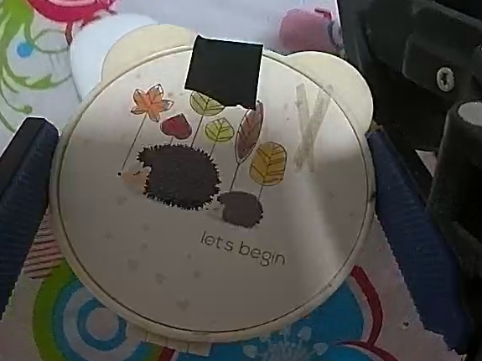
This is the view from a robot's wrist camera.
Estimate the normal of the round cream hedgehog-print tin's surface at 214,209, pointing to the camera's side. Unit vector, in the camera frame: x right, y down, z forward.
(0.06, -0.30, -0.95)

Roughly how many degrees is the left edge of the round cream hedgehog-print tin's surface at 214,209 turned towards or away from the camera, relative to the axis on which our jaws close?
1 degree away

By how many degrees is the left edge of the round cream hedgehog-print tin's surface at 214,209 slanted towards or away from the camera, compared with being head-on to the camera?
1 degree towards

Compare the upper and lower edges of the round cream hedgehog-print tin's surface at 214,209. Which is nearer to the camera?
lower

